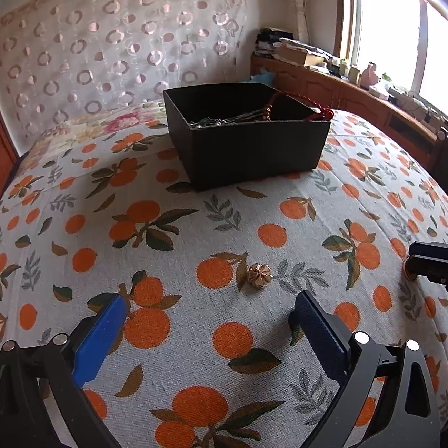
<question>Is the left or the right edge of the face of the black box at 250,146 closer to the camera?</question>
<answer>left</answer>
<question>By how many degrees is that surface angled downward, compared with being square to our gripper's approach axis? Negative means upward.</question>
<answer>39</answer>
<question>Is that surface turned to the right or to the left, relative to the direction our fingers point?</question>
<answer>right</answer>
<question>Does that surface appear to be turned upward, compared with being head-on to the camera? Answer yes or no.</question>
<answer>no</answer>
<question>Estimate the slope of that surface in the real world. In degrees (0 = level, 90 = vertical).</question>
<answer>89 deg</answer>
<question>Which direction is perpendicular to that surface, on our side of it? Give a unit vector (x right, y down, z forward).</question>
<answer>x=0.34, y=0.75, z=-0.57</answer>
